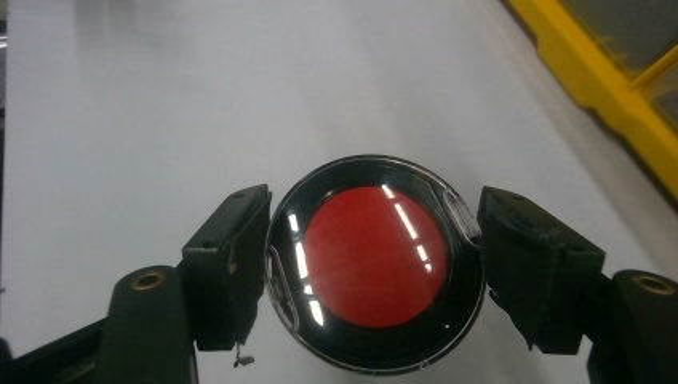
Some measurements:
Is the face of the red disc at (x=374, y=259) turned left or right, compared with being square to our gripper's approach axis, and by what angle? 0 deg
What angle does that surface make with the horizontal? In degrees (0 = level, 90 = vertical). 3 deg
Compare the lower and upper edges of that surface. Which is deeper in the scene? the upper edge
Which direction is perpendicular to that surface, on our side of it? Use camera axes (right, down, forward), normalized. [0.01, -0.43, -0.90]
